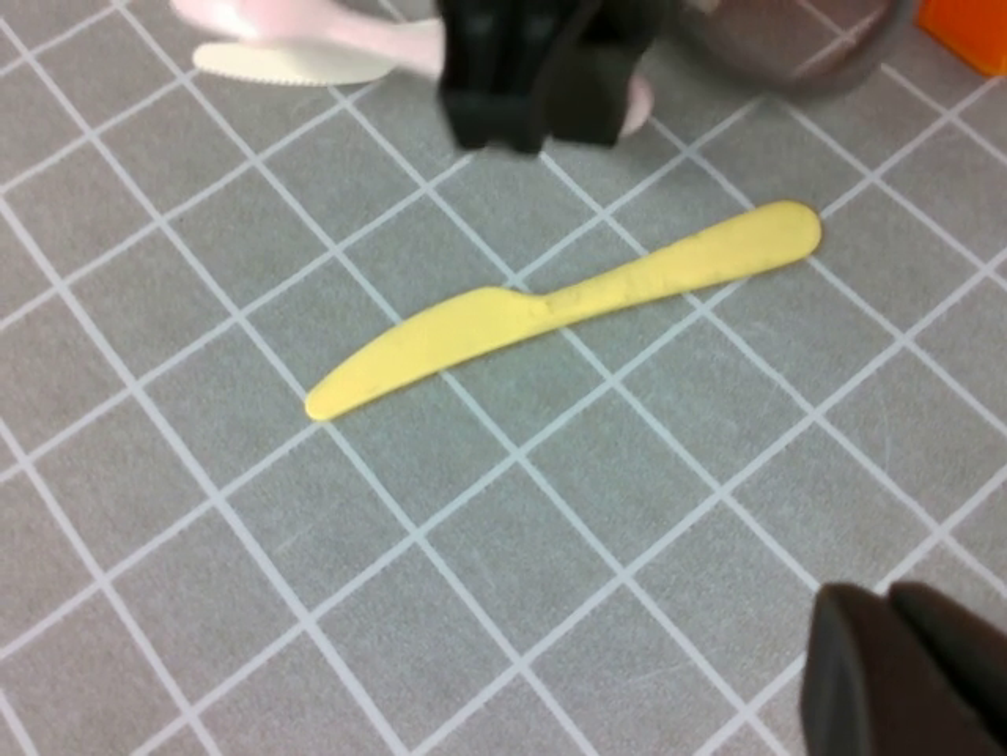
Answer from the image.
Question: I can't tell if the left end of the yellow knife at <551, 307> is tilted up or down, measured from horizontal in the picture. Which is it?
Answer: Down.

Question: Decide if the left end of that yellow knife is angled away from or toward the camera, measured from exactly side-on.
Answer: Toward the camera.

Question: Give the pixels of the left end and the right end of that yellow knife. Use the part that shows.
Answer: <297, 385> and <820, 224>

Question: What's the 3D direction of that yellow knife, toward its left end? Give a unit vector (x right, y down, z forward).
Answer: (-0.95, 0.30, -0.08)

